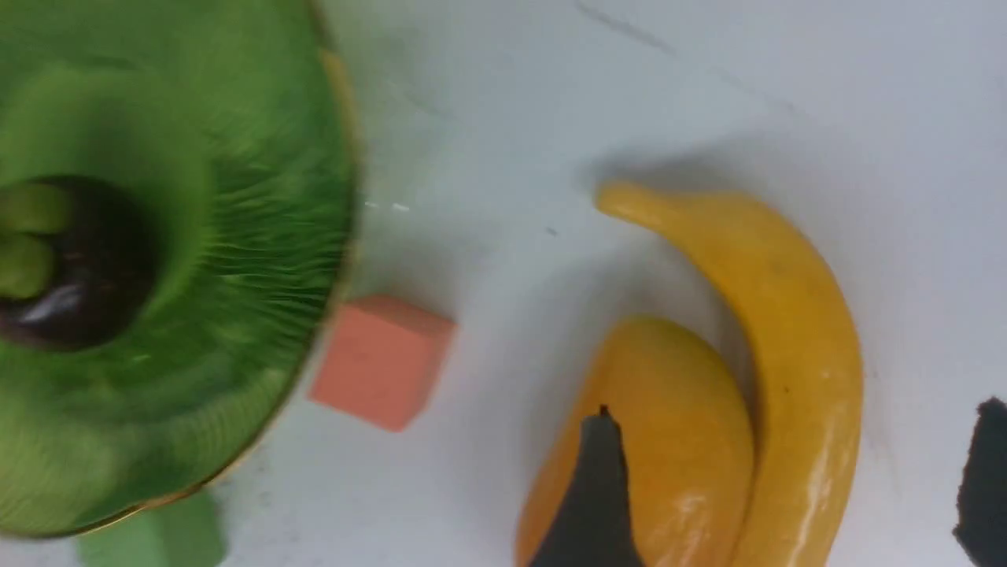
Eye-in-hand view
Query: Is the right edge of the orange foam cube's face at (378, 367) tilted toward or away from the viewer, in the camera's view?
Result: toward the viewer
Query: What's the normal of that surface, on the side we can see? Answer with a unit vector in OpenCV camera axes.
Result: [-0.19, 0.03, -0.98]
